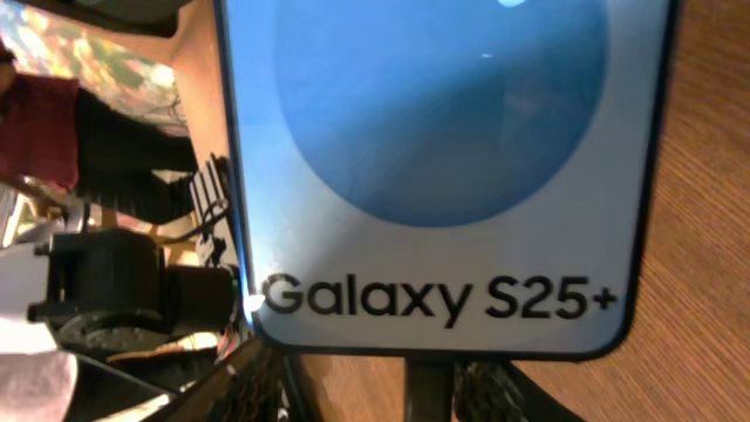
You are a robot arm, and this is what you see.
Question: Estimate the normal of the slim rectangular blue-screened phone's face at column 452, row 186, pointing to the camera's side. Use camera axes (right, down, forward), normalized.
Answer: (-0.12, 0.26, -0.96)

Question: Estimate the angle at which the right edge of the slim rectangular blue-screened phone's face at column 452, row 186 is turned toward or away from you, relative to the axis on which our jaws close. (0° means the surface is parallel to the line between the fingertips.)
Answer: 7 deg toward

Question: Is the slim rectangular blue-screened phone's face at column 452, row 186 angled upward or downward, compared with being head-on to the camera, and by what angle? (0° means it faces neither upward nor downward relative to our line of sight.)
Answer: 11 deg down

